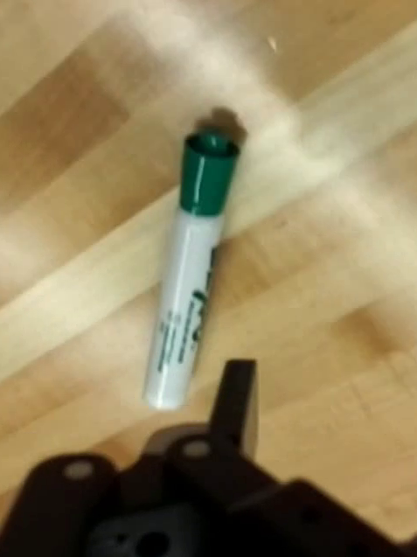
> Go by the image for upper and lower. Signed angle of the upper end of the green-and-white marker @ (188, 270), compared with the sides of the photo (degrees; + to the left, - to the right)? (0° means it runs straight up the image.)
-11
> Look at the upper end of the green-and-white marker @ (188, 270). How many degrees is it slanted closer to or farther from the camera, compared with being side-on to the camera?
34° closer
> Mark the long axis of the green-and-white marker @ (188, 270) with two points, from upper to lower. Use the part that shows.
(214, 130) and (163, 409)
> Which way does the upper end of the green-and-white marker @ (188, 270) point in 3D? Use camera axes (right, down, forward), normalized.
[0.17, -0.83, -0.53]
